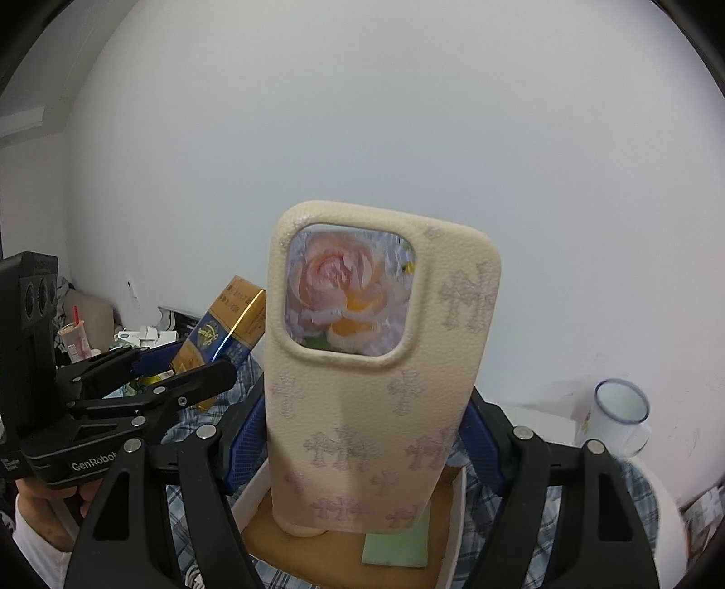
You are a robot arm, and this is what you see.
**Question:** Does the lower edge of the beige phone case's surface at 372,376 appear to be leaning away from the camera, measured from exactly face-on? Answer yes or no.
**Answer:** yes

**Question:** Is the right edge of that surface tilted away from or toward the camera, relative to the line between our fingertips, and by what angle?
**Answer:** toward the camera by 1 degree

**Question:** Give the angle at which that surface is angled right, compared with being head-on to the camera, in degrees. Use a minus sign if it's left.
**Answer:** 2

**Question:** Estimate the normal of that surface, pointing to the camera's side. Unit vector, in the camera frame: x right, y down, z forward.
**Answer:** [-0.01, 0.13, -0.99]

